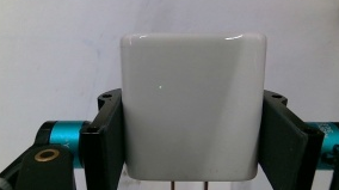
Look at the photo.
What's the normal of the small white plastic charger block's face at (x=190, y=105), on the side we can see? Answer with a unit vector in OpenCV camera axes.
[-0.01, 0.16, -0.99]
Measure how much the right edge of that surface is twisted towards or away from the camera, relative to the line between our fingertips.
Towards by 1°
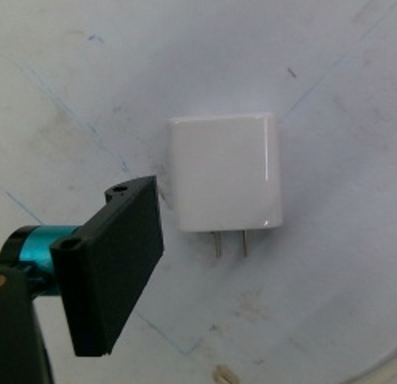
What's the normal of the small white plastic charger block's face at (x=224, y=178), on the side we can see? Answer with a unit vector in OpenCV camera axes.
[-0.22, 0.05, -0.98]
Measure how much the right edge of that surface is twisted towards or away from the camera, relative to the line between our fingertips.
Towards by 2°
